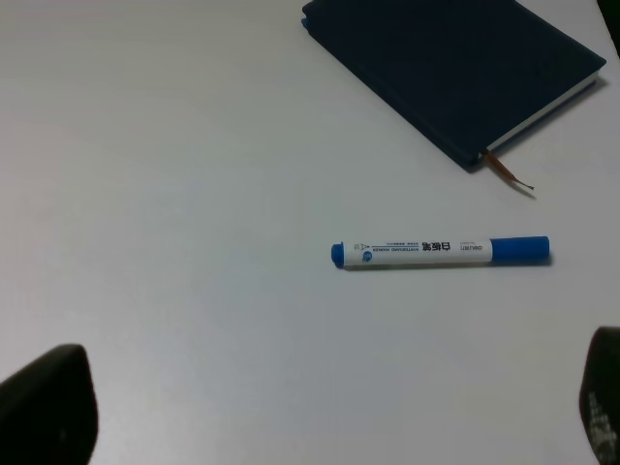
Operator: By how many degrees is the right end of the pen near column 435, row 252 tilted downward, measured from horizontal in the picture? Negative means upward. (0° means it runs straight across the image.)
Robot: -2
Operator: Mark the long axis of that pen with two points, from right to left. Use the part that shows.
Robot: column 549, row 248 and column 331, row 257
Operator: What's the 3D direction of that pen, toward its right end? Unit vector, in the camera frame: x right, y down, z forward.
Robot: x=1.00, y=-0.04, z=0.05
